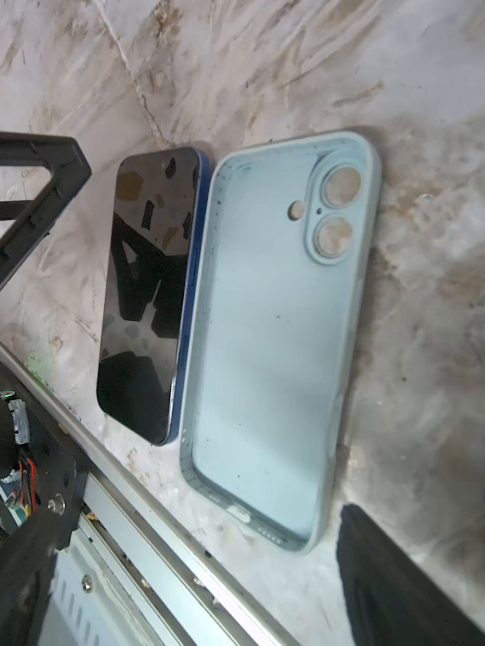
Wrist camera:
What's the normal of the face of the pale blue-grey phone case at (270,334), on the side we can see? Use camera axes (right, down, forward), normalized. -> x=-0.58, y=-0.02, z=-0.81
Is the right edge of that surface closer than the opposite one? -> yes
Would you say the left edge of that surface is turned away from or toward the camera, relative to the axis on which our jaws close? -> away from the camera
